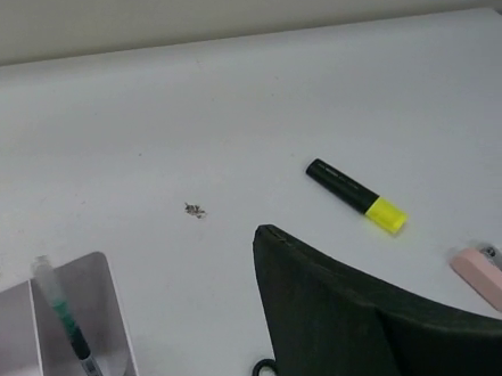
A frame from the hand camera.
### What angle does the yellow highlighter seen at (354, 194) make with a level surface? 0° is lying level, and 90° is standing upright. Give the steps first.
Ends: left (310, 164); right (402, 226)
Axis, right to left (right, down, forward): (-0.77, -0.59, 0.22)
Up: (0.25, -0.59, -0.76)
Result: 1 degree

